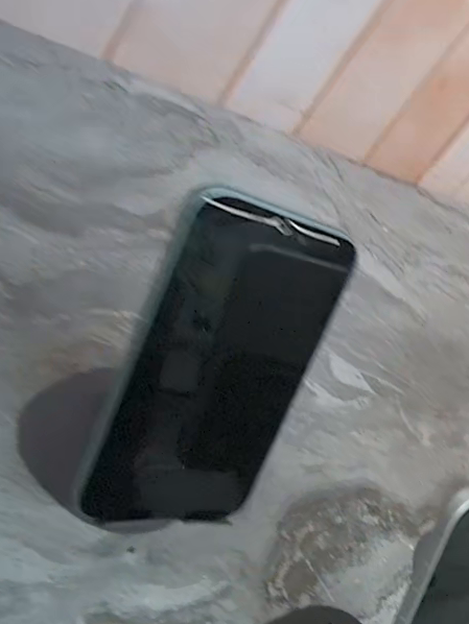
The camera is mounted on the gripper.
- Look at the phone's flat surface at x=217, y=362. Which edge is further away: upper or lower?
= lower
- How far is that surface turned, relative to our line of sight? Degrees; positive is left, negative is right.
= -22
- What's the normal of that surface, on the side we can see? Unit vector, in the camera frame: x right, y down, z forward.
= (0.33, 0.46, -0.83)
